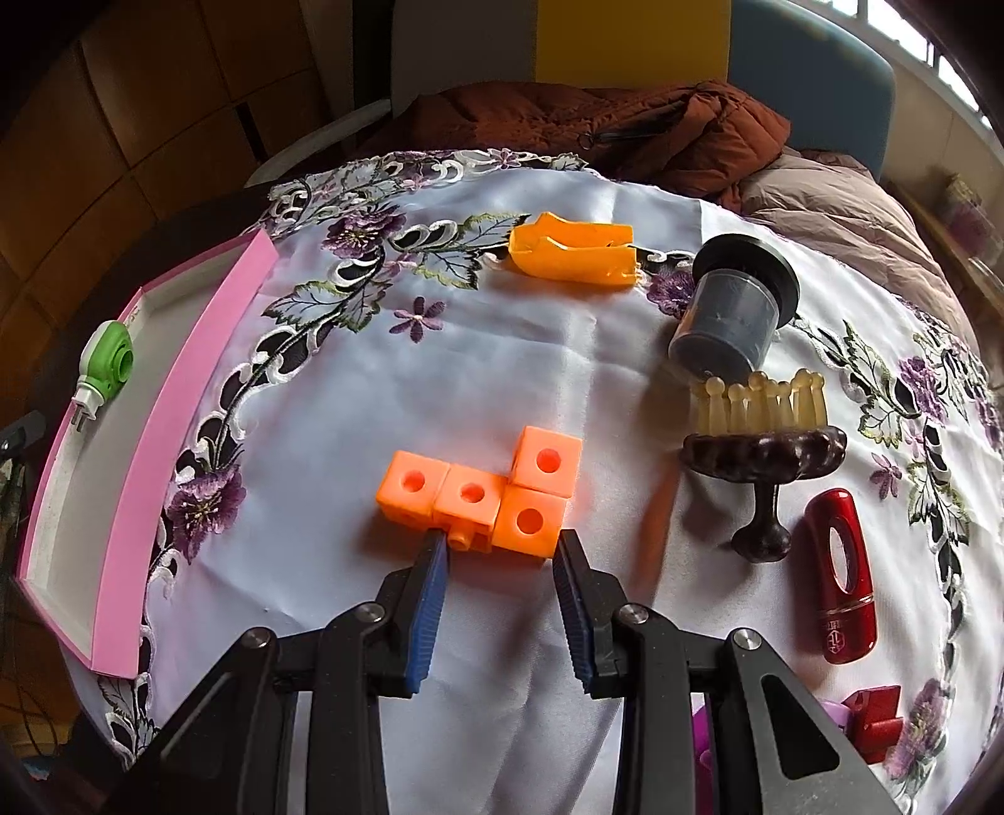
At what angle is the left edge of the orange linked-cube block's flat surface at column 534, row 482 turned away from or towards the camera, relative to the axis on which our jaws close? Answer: towards the camera by 4 degrees
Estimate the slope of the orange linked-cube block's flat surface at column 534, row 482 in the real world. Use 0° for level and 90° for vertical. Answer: 10 degrees
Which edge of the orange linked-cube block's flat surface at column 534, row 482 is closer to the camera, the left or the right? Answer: the left edge
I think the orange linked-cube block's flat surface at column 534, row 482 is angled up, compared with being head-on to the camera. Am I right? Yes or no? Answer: yes
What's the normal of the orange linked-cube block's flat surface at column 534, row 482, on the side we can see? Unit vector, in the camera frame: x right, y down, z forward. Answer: x=0.08, y=-0.43, z=-0.90
